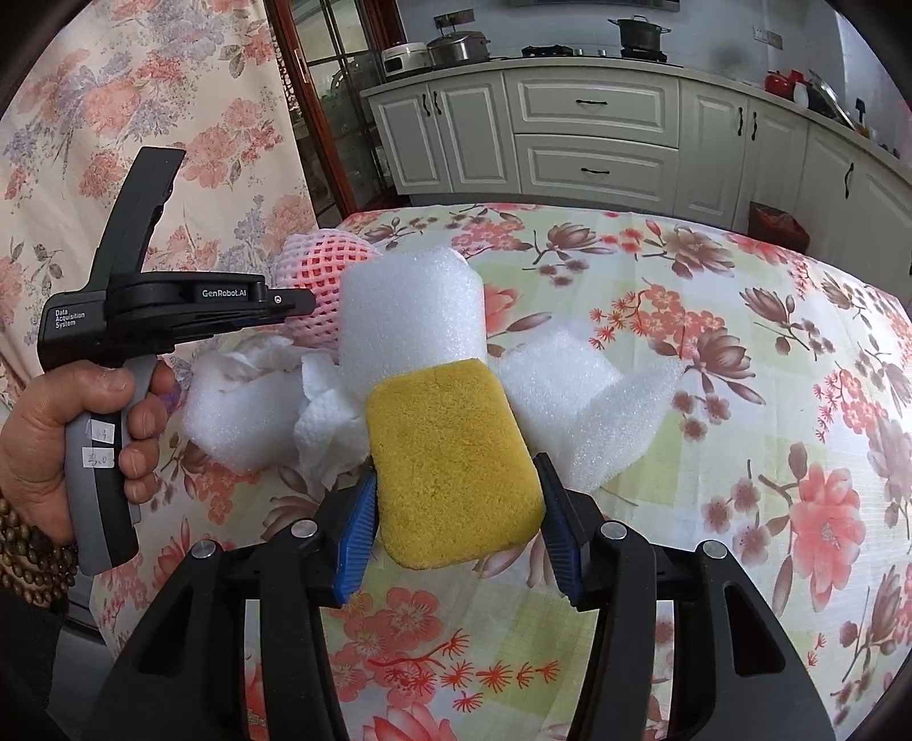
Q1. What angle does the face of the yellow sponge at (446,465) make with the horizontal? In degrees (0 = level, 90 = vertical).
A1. 9 degrees

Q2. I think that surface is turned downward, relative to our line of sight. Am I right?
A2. No

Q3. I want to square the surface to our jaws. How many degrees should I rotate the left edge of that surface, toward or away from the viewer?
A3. Turn it 6 degrees toward the viewer

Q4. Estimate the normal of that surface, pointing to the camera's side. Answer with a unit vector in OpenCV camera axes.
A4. x=-0.11, y=-0.56, z=-0.82

